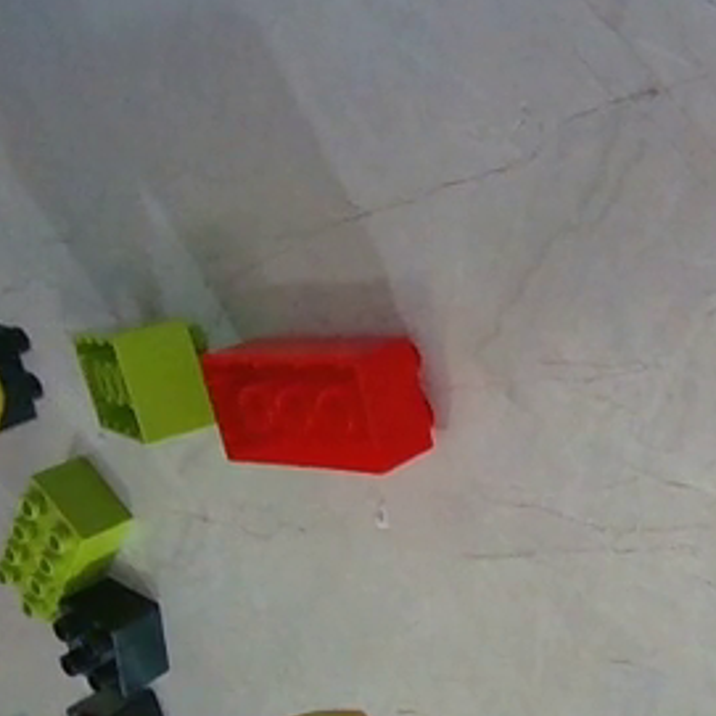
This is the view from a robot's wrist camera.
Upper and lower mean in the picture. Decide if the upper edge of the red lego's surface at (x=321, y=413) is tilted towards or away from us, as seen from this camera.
Towards us
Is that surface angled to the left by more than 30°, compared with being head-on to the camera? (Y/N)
Y
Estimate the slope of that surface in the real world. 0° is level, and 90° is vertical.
5°
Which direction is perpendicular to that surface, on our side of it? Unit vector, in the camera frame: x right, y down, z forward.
x=-0.72, y=0.22, z=-0.65
